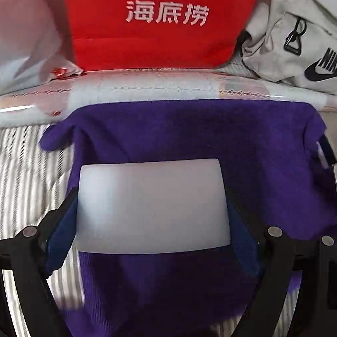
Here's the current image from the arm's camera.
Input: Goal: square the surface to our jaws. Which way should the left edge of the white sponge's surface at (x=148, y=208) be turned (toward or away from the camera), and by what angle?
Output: 0°
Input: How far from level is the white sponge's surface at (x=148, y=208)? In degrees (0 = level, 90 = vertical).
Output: 7°
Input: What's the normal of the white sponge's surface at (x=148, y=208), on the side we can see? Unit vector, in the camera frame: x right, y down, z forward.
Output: (0.10, -0.28, -0.96)
